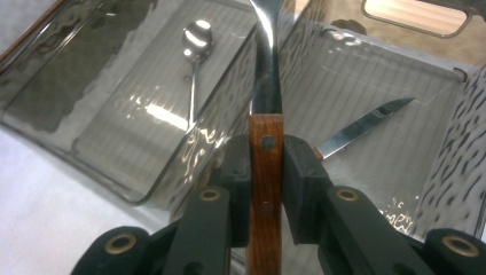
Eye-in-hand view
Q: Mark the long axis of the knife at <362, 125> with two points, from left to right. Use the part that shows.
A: <319, 152> and <411, 94>
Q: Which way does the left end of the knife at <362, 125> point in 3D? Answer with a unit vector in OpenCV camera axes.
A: (-0.86, 0.51, -0.10)
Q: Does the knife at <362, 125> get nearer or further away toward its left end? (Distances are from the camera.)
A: nearer
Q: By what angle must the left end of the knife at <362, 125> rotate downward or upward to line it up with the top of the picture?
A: turn it 32° upward
